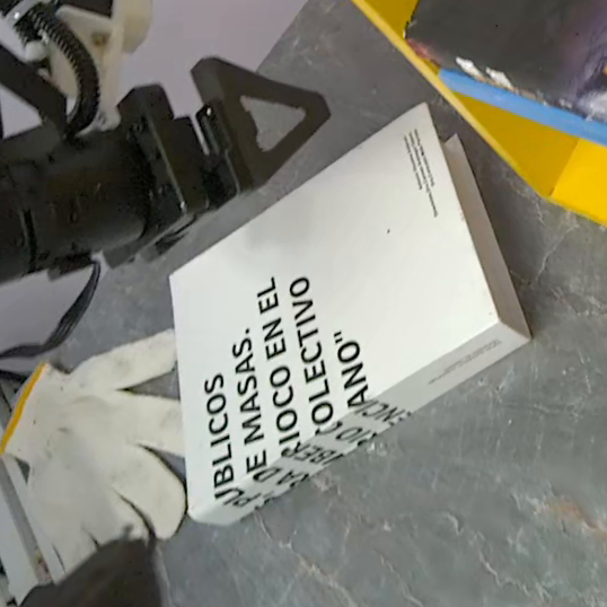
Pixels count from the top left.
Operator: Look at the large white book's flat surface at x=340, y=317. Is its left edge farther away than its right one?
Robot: Yes.
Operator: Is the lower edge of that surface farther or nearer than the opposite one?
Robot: Nearer.
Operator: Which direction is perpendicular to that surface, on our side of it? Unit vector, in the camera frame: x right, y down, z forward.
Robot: [-0.65, -0.30, -0.70]
